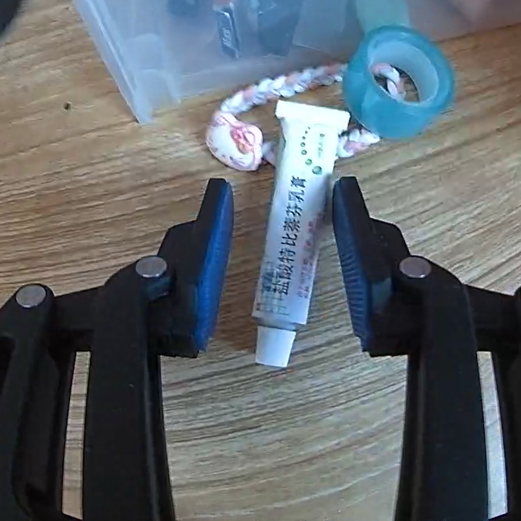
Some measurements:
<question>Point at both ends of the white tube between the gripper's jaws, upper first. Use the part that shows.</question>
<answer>(313, 104) and (272, 366)</answer>
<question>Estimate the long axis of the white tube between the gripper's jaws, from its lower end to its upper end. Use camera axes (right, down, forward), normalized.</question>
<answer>x=0.16, y=-0.99, z=-0.06</answer>
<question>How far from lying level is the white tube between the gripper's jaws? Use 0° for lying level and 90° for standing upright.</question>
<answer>14 degrees</answer>
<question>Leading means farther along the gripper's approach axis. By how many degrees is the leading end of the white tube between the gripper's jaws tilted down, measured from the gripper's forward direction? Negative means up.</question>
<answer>-54</answer>
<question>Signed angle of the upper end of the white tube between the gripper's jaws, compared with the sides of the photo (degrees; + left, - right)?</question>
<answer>-9</answer>
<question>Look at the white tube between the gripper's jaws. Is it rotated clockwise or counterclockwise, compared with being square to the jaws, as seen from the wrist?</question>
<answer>clockwise</answer>
